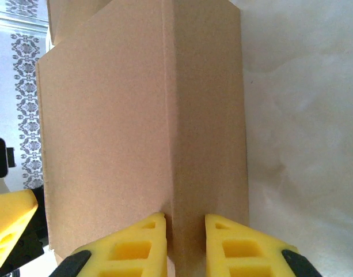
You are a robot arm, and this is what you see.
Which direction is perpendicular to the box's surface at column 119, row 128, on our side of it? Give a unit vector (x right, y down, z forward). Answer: (-0.70, 0.07, -0.71)
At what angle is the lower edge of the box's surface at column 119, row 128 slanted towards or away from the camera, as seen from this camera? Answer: Away from the camera by 5 degrees.
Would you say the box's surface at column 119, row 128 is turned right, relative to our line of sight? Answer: Nope.
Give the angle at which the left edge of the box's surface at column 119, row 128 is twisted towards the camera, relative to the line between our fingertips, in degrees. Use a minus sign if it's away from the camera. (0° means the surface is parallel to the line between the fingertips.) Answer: -42
